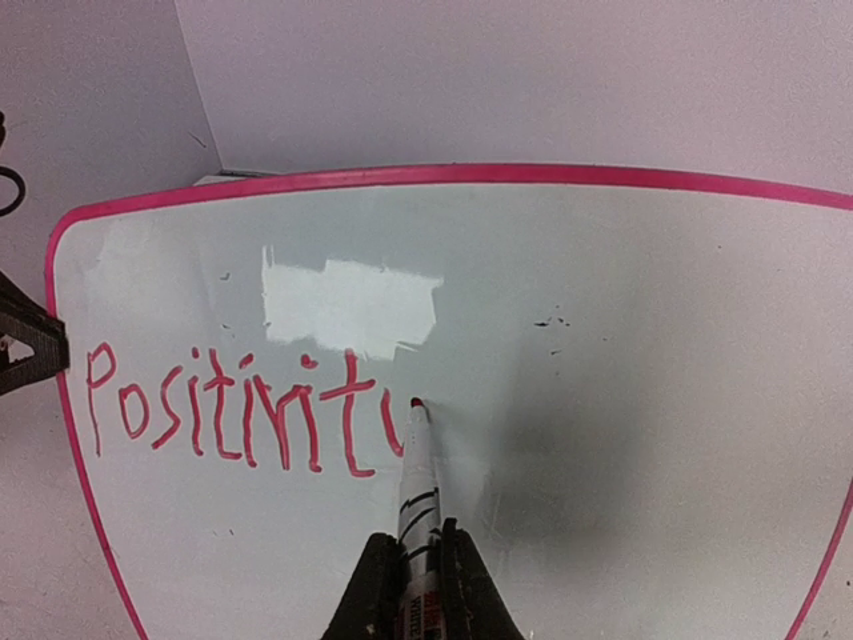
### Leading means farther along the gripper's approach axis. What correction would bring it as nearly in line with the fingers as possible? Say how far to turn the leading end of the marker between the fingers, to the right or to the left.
0°.

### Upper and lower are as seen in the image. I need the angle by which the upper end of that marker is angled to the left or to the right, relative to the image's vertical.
0°.

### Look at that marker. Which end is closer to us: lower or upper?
The lower end.

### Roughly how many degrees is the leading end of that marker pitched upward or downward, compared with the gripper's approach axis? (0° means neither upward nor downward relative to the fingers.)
Downward by 10°.

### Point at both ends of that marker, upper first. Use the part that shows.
(x=418, y=397) and (x=420, y=639)

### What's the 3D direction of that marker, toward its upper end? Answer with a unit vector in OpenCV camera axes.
[-0.02, -0.28, 0.96]

